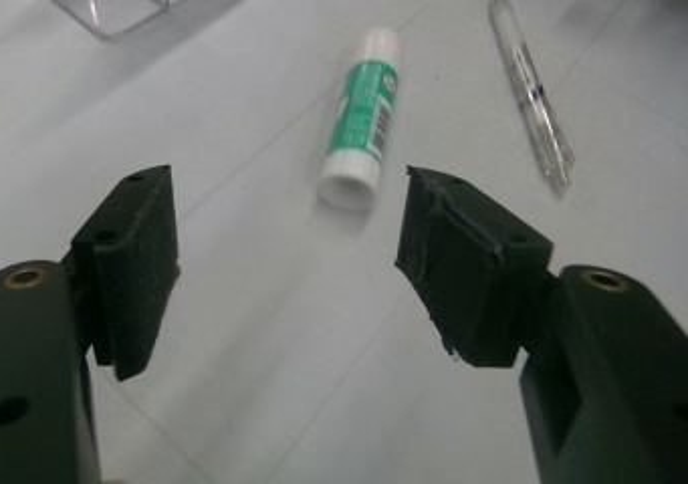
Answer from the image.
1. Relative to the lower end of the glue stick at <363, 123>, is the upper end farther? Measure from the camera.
Yes.
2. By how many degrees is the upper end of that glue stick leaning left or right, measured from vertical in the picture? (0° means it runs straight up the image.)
Right by 13°.
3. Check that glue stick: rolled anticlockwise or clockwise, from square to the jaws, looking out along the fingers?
Clockwise.
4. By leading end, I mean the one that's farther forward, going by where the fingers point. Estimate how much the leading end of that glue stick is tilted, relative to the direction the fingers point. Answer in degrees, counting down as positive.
-48
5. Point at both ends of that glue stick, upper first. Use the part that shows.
<385, 28> and <343, 207>
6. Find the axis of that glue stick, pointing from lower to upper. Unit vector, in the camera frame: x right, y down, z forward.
(0.19, -0.88, 0.44)
